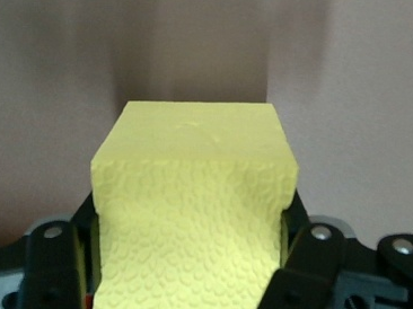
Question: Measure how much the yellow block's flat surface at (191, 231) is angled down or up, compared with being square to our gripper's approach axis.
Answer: 5 degrees down

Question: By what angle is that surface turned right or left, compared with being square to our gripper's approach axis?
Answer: 3 degrees right

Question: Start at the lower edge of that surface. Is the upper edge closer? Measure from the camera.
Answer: yep

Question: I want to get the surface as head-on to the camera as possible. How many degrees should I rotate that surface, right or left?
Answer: 0 degrees

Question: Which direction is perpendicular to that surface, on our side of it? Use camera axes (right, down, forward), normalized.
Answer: x=0.02, y=0.41, z=-0.91

